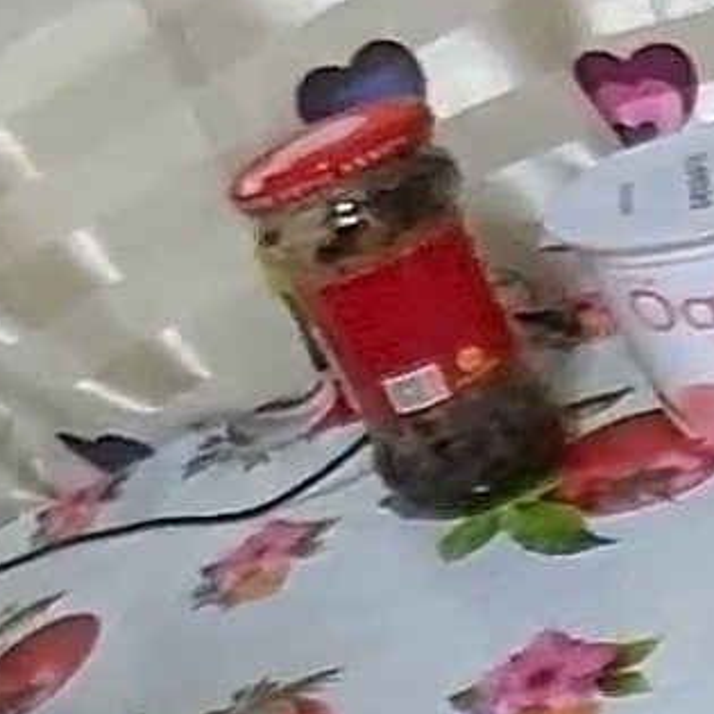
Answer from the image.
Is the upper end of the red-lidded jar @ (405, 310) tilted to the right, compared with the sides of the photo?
no
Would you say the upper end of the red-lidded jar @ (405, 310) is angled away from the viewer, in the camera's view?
no
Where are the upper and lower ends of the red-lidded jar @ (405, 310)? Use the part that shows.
(320, 120) and (488, 504)
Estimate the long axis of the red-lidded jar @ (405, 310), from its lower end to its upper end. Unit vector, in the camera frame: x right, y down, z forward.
(-0.39, -0.86, -0.33)
